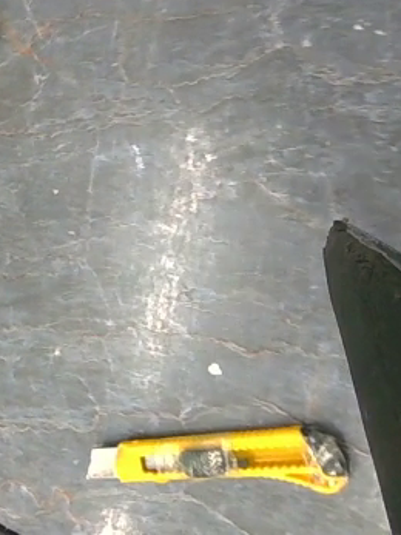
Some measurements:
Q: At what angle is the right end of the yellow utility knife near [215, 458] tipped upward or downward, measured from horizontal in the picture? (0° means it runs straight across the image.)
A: 3 deg up
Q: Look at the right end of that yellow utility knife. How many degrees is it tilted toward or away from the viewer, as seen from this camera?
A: 21 deg toward
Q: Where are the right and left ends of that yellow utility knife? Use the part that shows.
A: [345, 450] and [89, 465]
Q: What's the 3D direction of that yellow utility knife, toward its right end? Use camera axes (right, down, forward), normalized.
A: [0.93, -0.17, -0.33]
